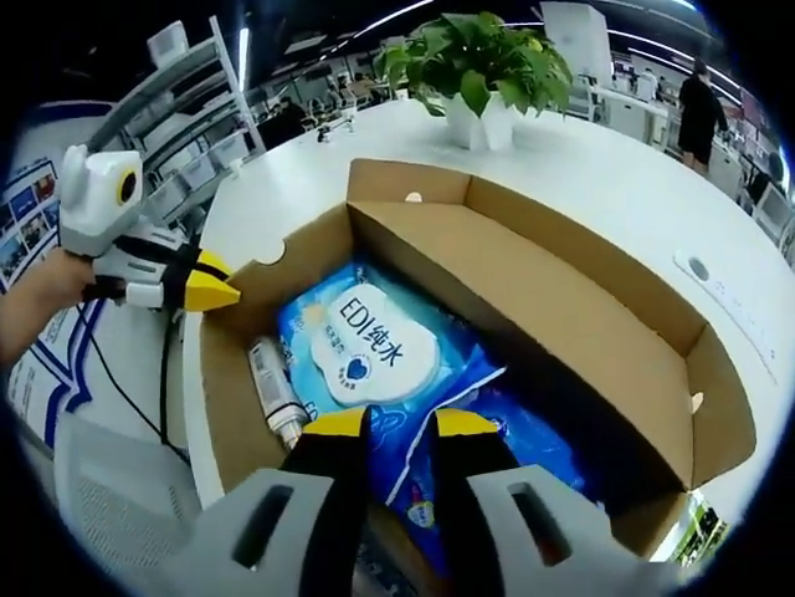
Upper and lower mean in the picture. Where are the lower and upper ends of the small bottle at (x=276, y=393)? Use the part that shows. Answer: (x=298, y=447) and (x=257, y=338)
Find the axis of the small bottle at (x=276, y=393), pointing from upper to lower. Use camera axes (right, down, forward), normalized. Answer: [0.56, 0.57, -0.60]
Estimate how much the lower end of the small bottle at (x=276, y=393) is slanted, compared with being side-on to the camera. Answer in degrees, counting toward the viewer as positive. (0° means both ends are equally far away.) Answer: 35
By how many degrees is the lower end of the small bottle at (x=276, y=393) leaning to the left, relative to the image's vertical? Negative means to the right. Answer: -21
